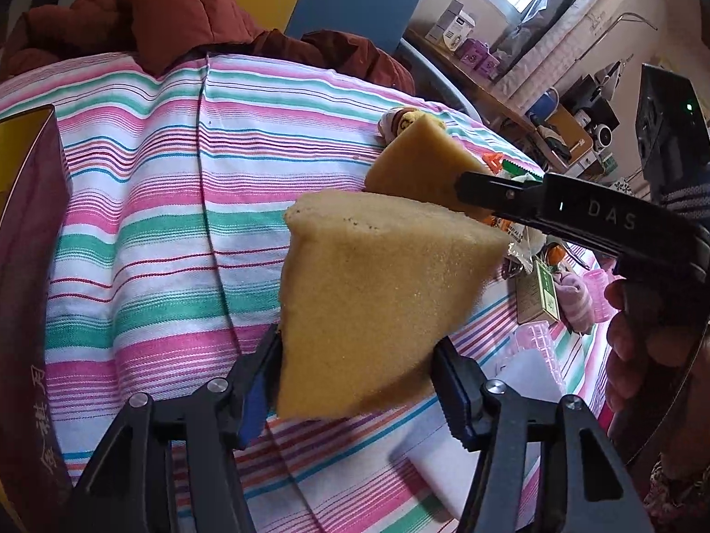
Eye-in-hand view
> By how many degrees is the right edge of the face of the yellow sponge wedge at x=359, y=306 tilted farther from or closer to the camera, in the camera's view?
15 degrees farther
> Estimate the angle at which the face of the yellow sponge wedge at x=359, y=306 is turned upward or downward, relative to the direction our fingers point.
1 degree down
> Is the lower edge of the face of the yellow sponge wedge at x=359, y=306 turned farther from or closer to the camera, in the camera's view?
Farther
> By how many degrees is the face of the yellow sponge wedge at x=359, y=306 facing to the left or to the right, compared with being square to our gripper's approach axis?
12 degrees right
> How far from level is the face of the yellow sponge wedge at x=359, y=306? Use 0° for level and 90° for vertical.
50 degrees
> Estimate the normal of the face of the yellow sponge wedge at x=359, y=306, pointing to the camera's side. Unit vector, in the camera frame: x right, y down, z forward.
x=0.22, y=0.31, z=-0.92
